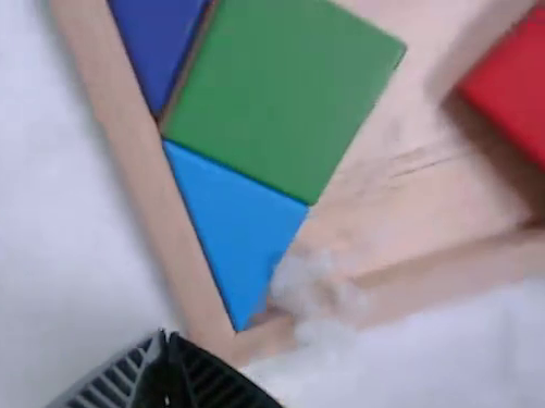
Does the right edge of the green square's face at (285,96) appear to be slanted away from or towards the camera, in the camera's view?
Away from the camera
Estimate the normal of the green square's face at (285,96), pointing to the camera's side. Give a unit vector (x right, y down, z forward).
(0.15, 0.27, -0.95)
